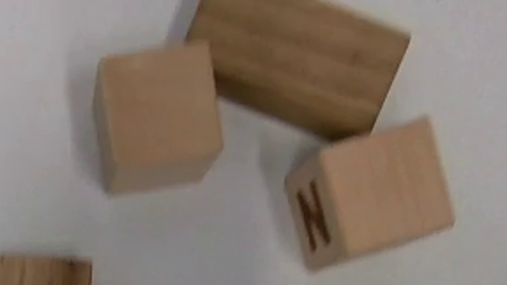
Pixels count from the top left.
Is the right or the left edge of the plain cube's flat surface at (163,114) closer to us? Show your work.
Normal (right, down, forward): x=0.25, y=-0.31, z=-0.92
Result: Left.
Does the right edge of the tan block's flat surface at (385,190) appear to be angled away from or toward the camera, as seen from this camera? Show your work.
Normal (right, down, forward): x=0.25, y=-0.31, z=-0.92
Result: Away.
